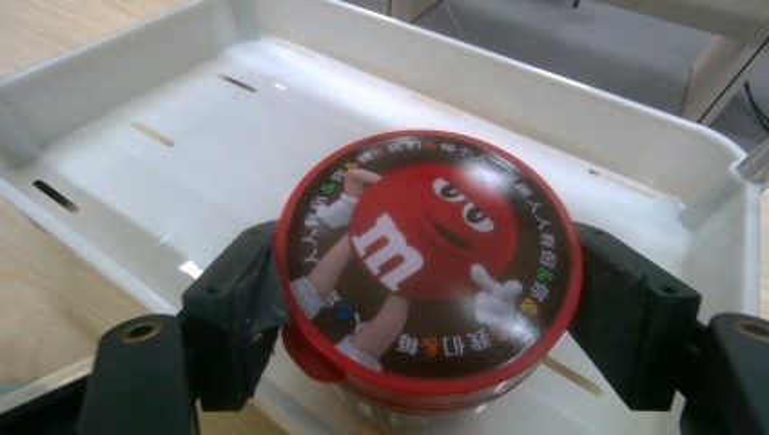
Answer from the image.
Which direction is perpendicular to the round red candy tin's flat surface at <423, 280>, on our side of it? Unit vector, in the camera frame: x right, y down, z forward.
[0.00, -0.54, -0.84]
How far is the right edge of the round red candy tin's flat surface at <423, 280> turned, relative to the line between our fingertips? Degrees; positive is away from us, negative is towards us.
-1
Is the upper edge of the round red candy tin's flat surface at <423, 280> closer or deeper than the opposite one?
deeper
